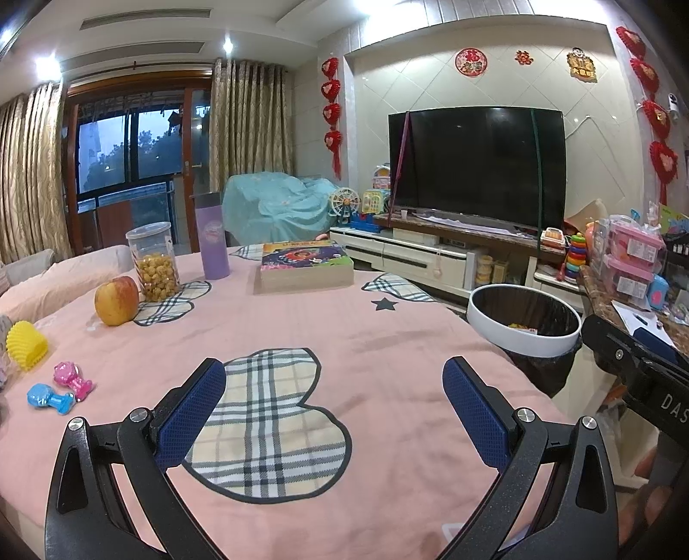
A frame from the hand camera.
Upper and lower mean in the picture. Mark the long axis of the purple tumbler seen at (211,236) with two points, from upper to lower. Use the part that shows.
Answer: (205,193) and (219,279)
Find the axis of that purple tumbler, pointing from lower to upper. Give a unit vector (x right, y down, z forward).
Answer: (-0.05, -0.94, -0.34)
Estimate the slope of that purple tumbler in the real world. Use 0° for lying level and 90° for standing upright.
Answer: 87°
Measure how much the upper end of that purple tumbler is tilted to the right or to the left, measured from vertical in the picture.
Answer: left by 9°
